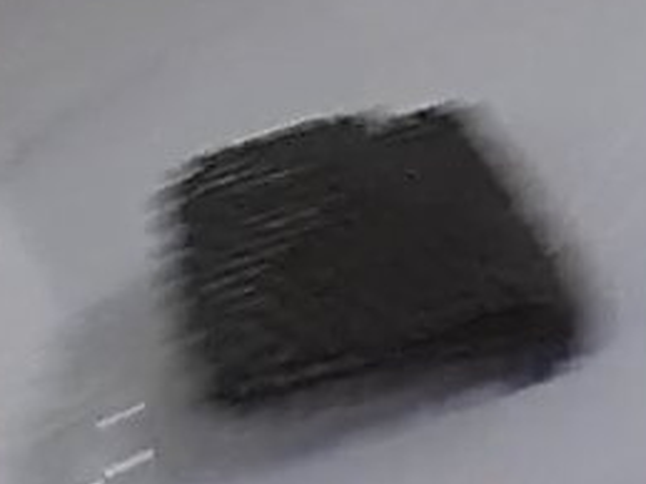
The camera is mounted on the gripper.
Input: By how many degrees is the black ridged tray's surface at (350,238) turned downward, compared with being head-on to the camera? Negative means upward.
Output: -60
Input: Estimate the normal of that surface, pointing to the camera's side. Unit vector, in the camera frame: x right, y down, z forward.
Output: [-0.05, -0.86, -0.50]
